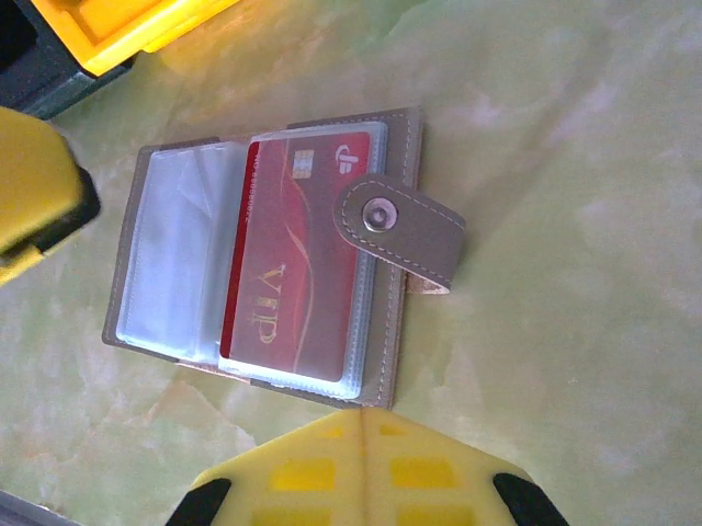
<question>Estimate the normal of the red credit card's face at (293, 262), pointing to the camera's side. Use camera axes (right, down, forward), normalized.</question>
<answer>[-0.45, -0.15, -0.88]</answer>
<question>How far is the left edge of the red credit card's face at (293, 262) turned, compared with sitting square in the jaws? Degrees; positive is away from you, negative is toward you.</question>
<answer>25</answer>
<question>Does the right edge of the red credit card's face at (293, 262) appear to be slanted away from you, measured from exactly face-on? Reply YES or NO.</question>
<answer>NO</answer>
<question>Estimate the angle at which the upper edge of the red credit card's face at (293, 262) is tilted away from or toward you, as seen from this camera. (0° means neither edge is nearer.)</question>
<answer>10° away from me</answer>
